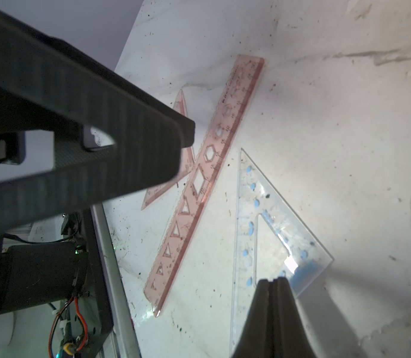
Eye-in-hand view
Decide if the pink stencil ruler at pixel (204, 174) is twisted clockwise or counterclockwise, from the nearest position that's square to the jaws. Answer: Clockwise
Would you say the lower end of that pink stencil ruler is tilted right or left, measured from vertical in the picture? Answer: Left
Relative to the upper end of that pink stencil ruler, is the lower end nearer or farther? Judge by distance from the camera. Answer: Farther
